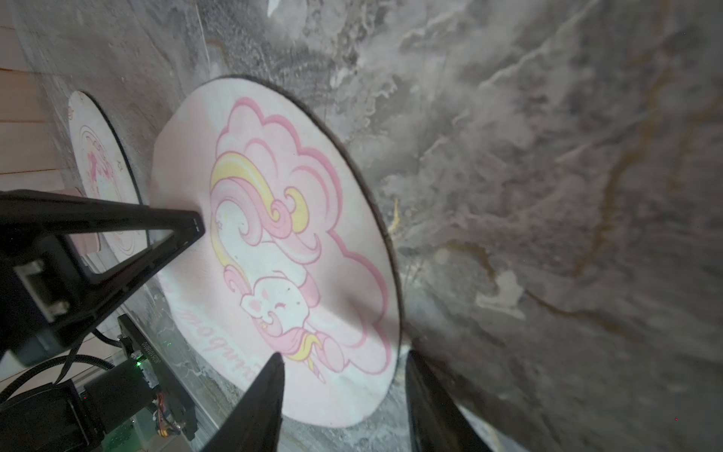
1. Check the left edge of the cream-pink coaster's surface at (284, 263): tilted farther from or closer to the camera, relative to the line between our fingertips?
Farther
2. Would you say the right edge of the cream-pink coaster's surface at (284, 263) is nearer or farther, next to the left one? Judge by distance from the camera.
Nearer
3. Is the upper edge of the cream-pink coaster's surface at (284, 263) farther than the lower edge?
Nope
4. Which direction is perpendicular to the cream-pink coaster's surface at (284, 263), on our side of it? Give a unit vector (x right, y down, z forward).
[-0.51, 0.29, -0.81]
